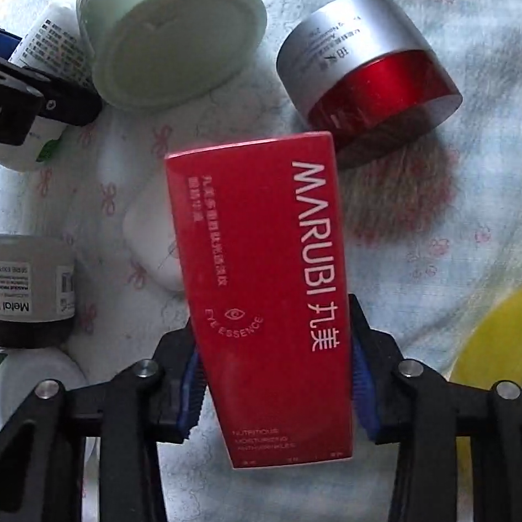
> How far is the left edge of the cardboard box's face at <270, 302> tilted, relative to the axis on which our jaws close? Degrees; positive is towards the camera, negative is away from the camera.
1
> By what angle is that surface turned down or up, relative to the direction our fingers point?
7° up
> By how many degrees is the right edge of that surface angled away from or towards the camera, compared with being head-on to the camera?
0°
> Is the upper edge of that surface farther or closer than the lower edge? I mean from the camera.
Closer
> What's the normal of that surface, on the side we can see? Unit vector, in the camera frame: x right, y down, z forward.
(-0.03, 0.25, -0.97)
